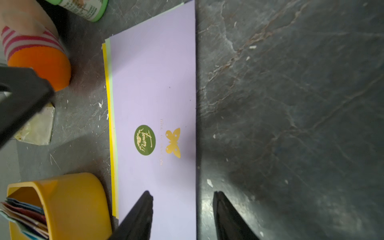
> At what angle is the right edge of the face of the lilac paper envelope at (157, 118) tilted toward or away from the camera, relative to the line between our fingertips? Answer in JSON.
{"direction": "toward", "degrees": 30}
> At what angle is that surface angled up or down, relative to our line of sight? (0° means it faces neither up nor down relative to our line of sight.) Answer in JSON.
{"direction": "down", "degrees": 3}
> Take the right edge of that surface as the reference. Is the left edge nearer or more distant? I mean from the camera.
more distant
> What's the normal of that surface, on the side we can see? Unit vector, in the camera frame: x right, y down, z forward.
(-0.46, 0.04, -0.89)
